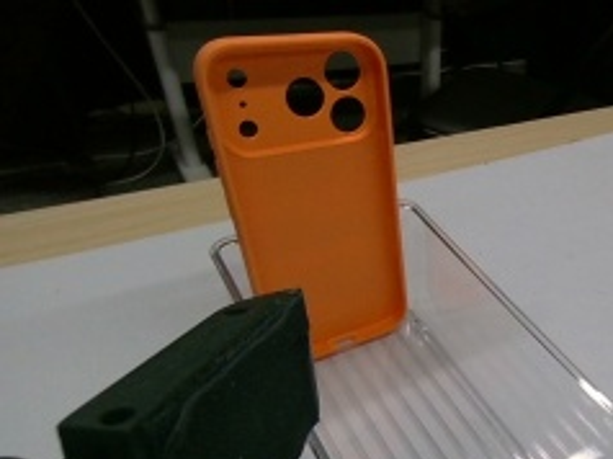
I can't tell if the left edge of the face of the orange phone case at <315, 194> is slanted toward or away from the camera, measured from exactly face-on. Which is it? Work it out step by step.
Normal (right, down, forward): x=0.29, y=0.36, z=-0.89
Result: Toward
